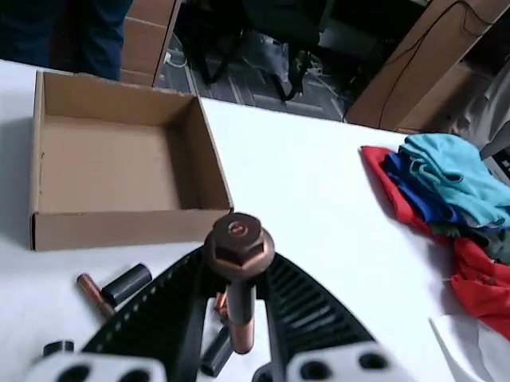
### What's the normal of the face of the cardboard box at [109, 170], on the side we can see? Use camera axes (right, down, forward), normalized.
x=0.40, y=-0.60, z=-0.69

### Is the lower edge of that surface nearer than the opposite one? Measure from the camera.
yes

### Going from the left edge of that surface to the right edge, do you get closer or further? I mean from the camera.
further

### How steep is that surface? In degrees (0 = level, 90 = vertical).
0 deg

